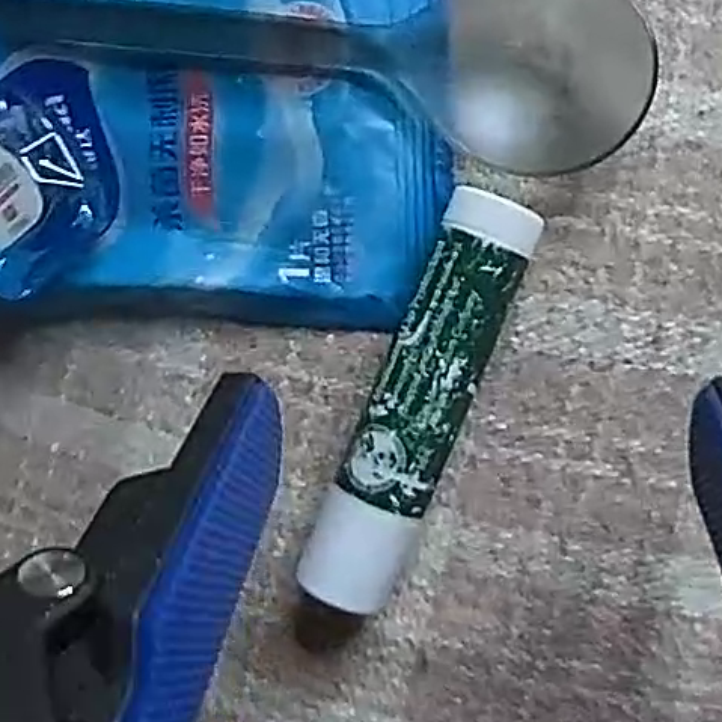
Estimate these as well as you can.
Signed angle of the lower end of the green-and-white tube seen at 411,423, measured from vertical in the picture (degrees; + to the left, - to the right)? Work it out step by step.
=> Ends: lower 315,647; upper 506,197
Result: 23
